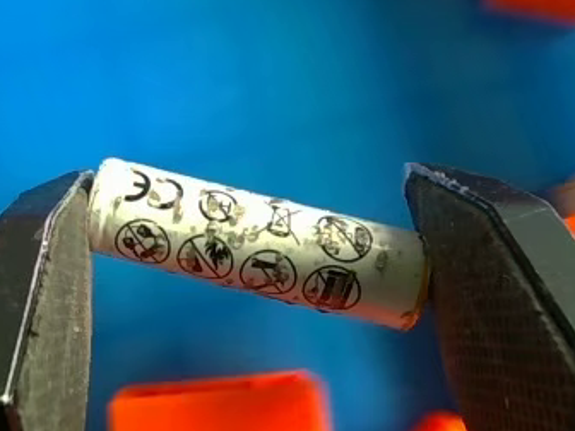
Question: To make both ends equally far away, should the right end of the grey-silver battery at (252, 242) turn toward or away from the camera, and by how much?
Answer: Turn it toward the camera by 6°.

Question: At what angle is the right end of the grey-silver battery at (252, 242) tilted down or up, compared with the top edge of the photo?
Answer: Down by 15°.

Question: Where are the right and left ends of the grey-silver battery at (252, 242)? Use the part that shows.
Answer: (427, 288) and (89, 199)

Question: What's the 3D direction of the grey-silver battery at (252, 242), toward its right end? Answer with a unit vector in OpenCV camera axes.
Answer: [0.96, 0.25, 0.14]

